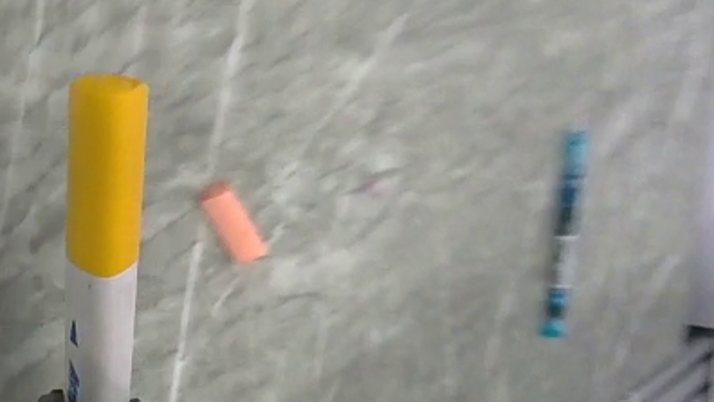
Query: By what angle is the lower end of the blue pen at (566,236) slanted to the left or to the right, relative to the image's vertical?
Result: left by 7°
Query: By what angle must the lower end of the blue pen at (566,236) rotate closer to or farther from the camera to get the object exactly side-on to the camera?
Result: turn it closer to the camera by 5°
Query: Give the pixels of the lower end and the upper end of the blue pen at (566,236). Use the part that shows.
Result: (553,337) and (578,130)
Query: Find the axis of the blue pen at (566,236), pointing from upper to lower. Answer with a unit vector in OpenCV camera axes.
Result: (-0.03, 1.00, 0.04)
